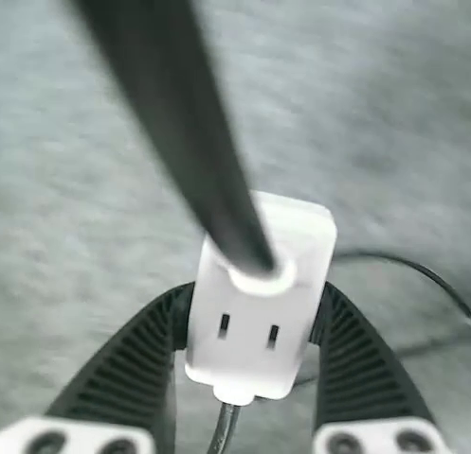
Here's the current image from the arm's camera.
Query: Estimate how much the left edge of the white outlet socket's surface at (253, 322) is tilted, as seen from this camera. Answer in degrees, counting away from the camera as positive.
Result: 0
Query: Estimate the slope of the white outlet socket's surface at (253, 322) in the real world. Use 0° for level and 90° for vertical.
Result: 6 degrees
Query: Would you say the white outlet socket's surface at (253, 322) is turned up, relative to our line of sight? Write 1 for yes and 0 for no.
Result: 0
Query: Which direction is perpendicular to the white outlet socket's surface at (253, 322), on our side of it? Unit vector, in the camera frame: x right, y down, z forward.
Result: [-0.04, 0.17, -0.99]
